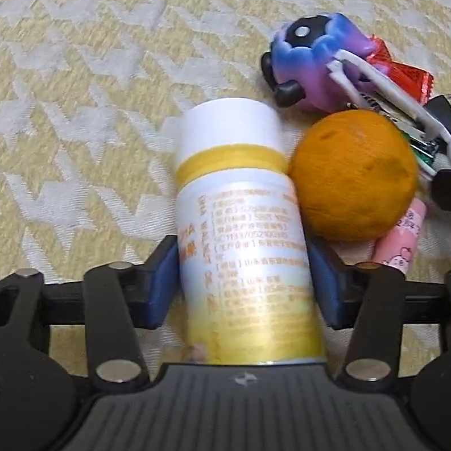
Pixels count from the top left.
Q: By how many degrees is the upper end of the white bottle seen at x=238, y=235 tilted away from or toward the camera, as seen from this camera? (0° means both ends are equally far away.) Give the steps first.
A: Ends: upper x=226, y=98; lower x=251, y=370
Axis, lower to upper (right, down, forward): x=-0.07, y=-0.91, z=0.40
Result: 25 degrees away from the camera.
